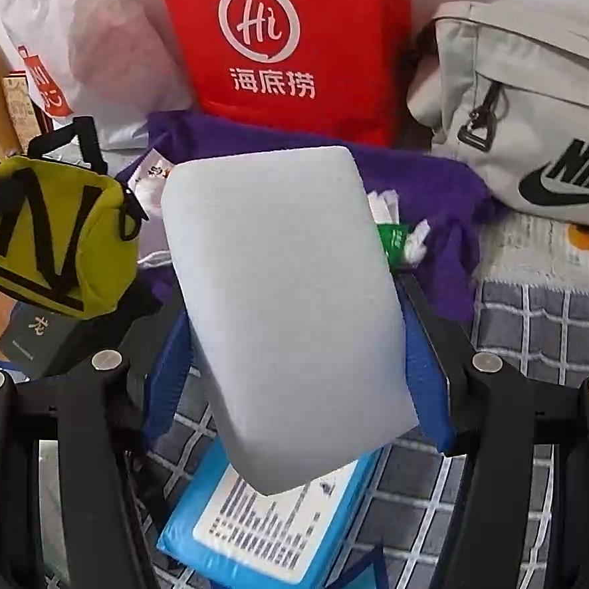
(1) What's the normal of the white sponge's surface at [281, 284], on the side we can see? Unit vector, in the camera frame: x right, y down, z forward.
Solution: [0.20, -0.14, -0.97]
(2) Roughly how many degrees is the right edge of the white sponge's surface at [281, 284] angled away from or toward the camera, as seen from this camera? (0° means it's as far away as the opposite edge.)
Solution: Away by 10 deg
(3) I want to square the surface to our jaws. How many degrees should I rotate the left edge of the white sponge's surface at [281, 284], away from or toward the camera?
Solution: Turn it away from the camera by 12 deg
